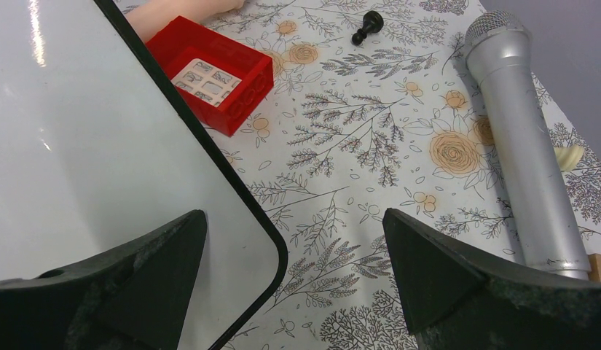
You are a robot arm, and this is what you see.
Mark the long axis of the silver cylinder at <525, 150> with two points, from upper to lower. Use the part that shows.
<492, 29> and <561, 279>

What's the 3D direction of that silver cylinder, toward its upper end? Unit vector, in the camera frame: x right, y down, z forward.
[0.03, -0.92, 0.39]

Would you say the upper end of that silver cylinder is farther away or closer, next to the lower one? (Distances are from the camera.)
Farther away.

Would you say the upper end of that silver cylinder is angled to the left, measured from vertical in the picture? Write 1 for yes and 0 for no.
1

